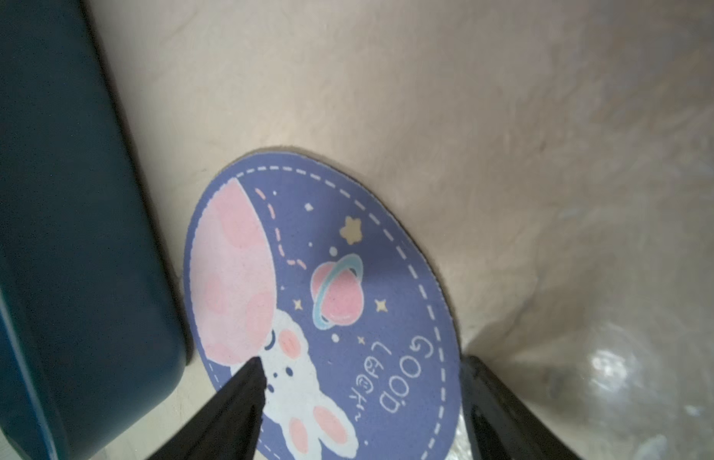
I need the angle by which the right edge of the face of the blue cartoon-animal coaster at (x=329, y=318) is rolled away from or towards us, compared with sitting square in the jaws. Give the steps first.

Normal (right, down, forward): x=-0.47, y=0.19, z=-0.86
Line between the fingertips: x=1.00, y=0.01, z=-0.03
Result: 26° towards

